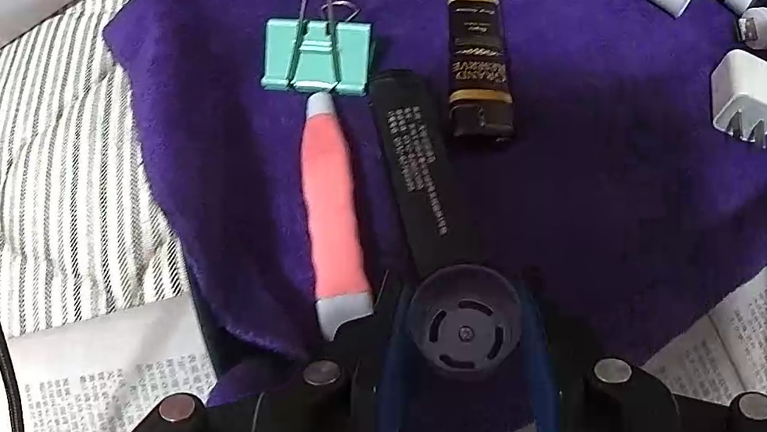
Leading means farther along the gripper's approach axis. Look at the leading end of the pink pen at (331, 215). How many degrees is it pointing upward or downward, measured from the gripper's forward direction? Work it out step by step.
Ends: upper (319, 92); lower (350, 337)
Axis, lower to upper (right, down, forward): (-0.16, -0.90, 0.41)
Fingers: (0.15, -0.38, 0.91)
Result: upward by 45°
